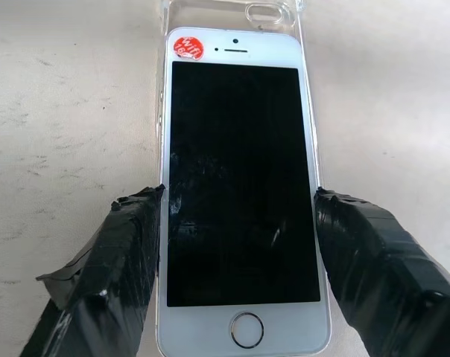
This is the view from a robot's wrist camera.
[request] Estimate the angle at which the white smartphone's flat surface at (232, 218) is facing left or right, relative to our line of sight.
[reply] Right by 10 degrees
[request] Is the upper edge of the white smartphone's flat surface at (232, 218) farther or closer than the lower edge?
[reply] Farther
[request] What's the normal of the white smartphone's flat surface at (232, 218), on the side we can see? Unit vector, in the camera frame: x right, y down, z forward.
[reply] [0.15, -0.28, -0.95]
